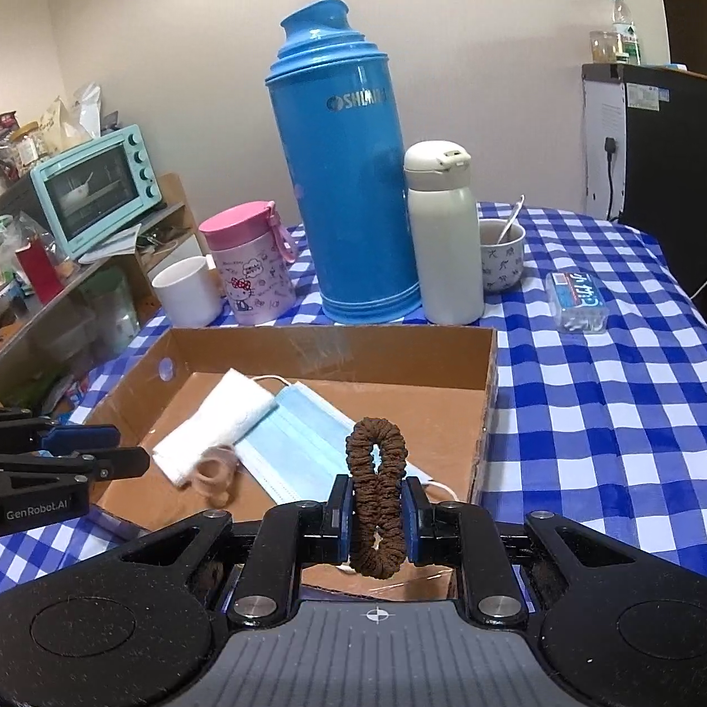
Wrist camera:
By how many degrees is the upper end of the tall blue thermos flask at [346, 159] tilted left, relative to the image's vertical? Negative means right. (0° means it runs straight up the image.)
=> 12
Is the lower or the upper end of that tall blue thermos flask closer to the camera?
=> Upper
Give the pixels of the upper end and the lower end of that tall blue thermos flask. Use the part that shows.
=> [312, 1] and [378, 322]
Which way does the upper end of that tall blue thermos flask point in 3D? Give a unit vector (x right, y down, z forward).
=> (-0.20, -0.81, -0.55)
